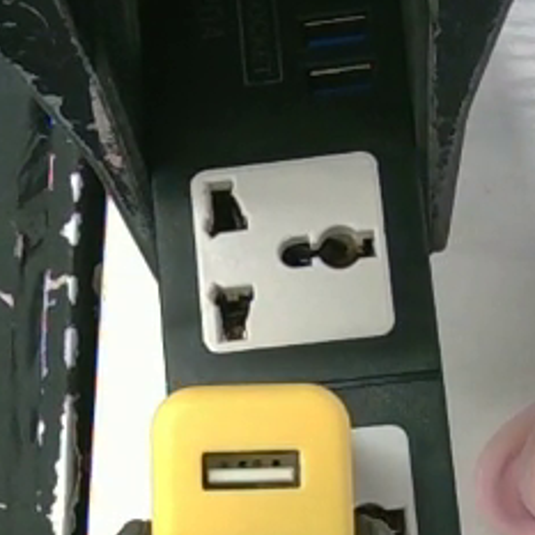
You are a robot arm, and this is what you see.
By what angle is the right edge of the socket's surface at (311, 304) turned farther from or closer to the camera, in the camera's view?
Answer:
Closer by 3°.
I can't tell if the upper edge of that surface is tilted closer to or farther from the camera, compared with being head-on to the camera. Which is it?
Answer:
Farther.
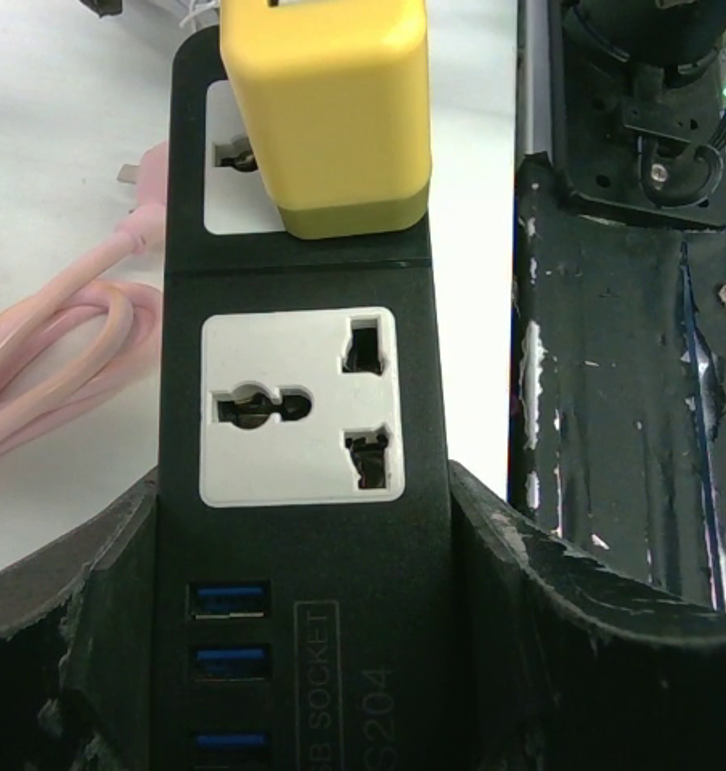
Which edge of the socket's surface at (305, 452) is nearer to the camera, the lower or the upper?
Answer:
Lower.
